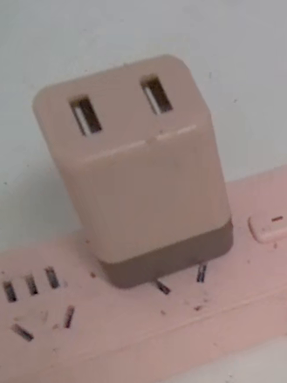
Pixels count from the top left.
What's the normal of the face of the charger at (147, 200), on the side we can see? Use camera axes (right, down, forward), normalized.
(0.27, 0.61, -0.75)

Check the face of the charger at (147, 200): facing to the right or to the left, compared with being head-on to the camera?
Right.

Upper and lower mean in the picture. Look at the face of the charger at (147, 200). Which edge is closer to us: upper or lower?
Upper.

